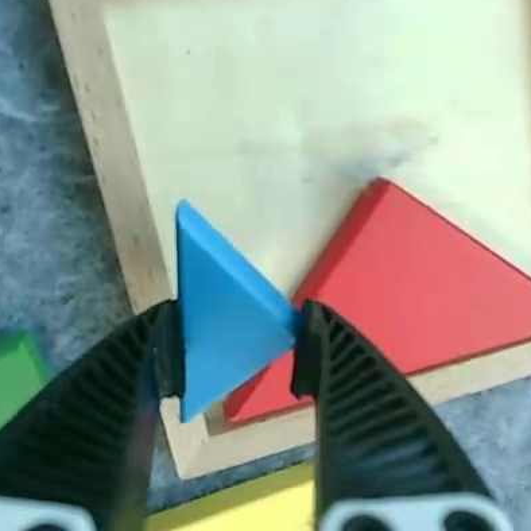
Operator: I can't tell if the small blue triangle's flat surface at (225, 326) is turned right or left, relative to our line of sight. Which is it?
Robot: Left.
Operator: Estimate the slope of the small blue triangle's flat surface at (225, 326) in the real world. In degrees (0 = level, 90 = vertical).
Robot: 20°.
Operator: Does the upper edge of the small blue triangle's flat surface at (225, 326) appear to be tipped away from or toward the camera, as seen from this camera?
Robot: Toward the camera.
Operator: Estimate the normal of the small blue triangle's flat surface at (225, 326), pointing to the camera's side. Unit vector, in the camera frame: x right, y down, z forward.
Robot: [-0.11, 0.45, -0.89]
